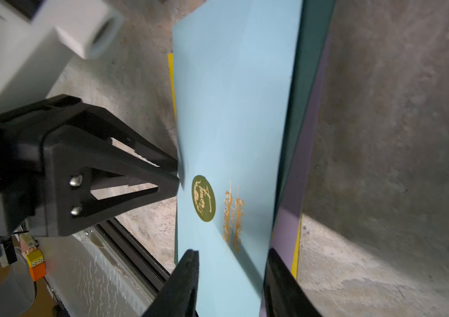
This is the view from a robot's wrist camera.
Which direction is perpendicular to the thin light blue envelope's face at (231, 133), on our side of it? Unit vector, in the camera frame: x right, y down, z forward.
(-0.76, 0.12, -0.64)
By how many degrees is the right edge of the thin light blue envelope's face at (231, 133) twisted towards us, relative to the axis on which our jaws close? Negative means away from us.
48
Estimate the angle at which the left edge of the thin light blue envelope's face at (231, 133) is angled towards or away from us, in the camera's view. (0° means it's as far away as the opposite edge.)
47° away
